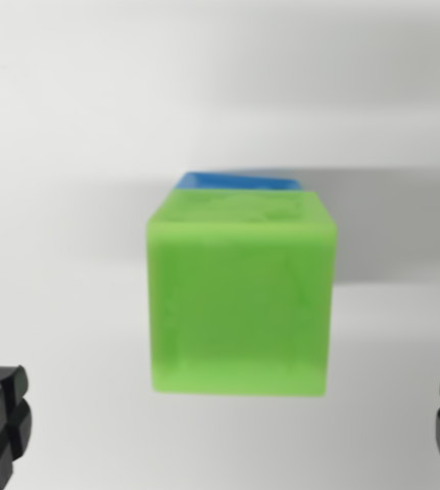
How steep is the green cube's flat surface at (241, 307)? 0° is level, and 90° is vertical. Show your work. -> Normal (right, down, forward): (-0.04, 0.30, -0.95)
Up: (-0.05, 0.28, -0.96)
Result: 1°
